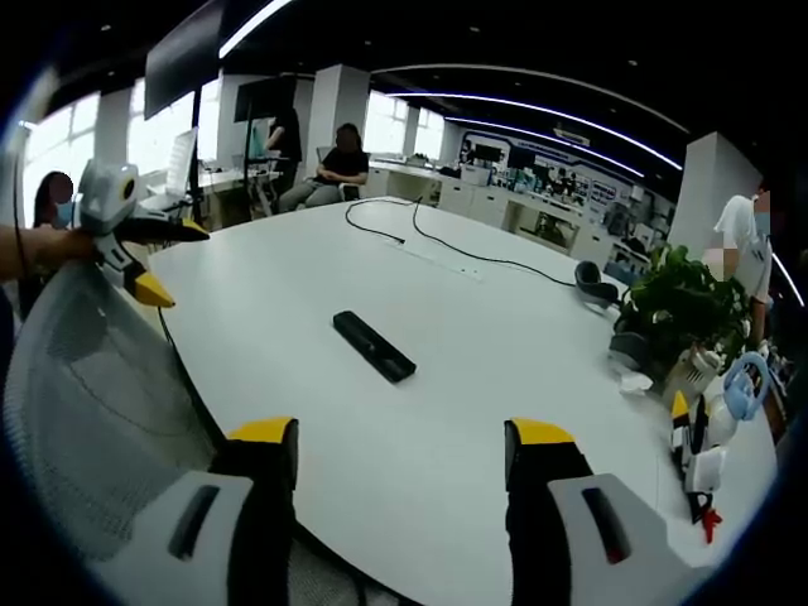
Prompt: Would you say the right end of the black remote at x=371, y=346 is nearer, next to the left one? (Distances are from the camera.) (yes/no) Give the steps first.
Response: Ends: right x=407, y=378; left x=336, y=314
Axis, left to right (right, down, forward): [0.69, 0.47, -0.55]
Result: yes

